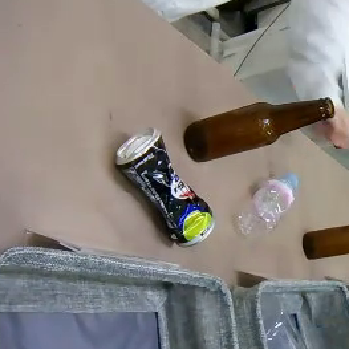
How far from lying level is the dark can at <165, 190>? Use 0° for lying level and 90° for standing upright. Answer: 1°
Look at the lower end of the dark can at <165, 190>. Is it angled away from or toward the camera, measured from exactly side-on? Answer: away
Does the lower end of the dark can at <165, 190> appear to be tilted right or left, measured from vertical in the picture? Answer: right
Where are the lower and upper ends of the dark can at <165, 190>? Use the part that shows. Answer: <205, 238> and <127, 140>
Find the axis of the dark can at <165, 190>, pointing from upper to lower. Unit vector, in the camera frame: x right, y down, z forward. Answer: x=0.54, y=0.69, z=0.47
